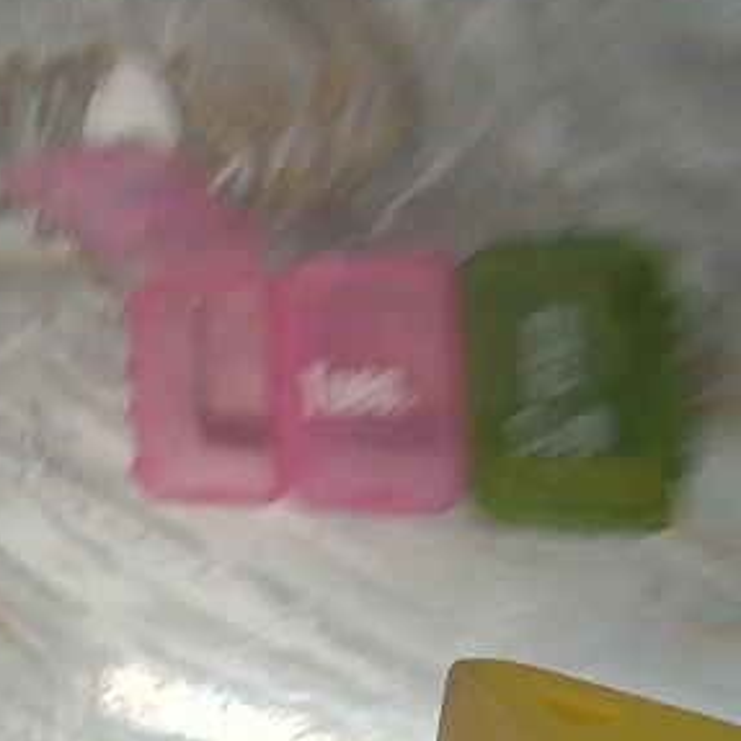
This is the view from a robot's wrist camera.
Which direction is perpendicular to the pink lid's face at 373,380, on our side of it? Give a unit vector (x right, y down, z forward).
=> (-0.31, 0.04, -0.95)
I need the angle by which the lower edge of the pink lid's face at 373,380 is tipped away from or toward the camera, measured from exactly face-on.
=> 3 degrees away
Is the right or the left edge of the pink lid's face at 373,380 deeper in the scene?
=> left
